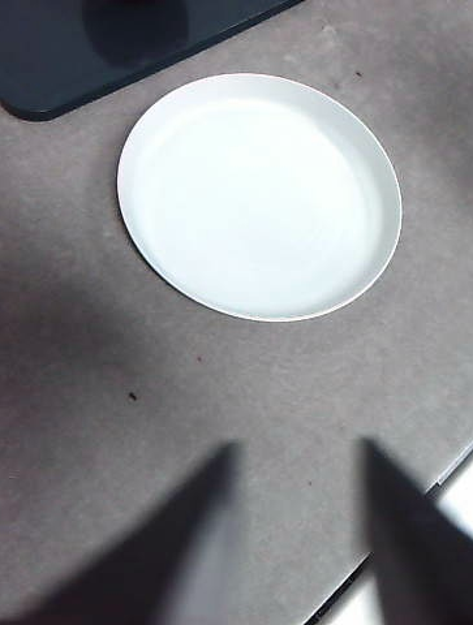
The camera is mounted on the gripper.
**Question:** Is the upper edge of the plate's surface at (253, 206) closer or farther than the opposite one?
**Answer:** Farther.

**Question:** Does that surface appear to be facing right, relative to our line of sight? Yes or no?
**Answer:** Yes.

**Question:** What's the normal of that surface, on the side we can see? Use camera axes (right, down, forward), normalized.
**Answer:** [0.11, -0.36, -0.93]

